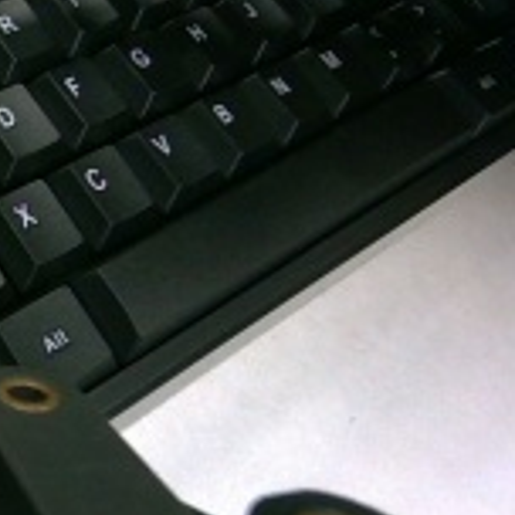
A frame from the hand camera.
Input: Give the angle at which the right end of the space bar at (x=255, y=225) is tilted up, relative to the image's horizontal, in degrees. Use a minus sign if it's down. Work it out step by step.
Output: Ends: right (x=457, y=101); left (x=94, y=324)
Result: 32
